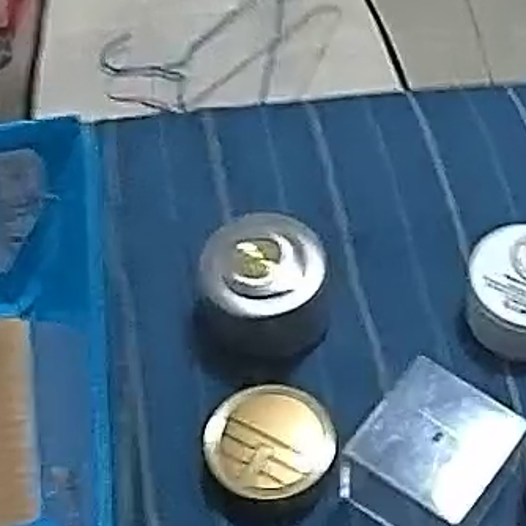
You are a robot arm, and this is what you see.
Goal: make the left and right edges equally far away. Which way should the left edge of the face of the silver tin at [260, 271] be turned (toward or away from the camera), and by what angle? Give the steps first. Normal (right, down, forward): (-0.09, -0.49, -0.87)
Result: Turn it 6° toward the camera
